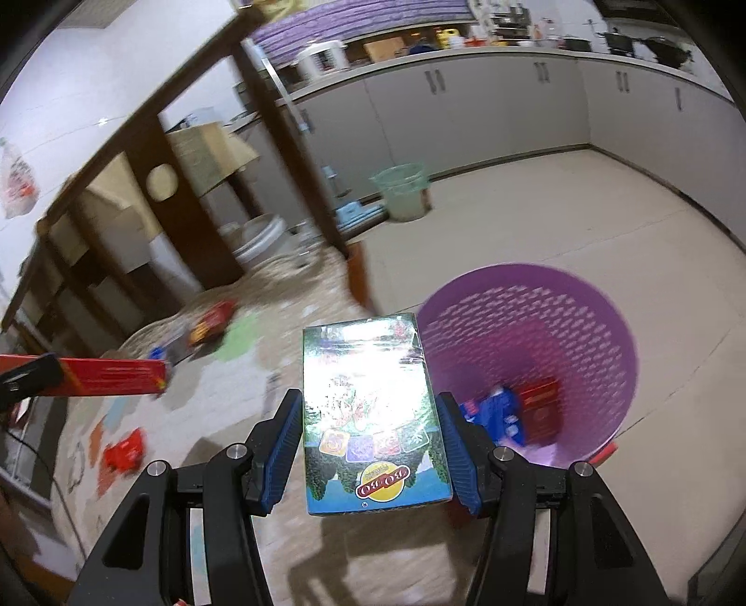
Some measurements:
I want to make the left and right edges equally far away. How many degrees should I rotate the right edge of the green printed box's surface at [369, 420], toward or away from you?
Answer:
turn it 5 deg away from me
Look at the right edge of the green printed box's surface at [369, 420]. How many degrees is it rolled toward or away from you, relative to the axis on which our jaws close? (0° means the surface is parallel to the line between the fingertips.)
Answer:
5 deg toward me
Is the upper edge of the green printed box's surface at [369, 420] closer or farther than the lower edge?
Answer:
farther
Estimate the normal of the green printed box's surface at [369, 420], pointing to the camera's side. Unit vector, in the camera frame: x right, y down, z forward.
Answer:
x=-0.07, y=-0.62, z=-0.78
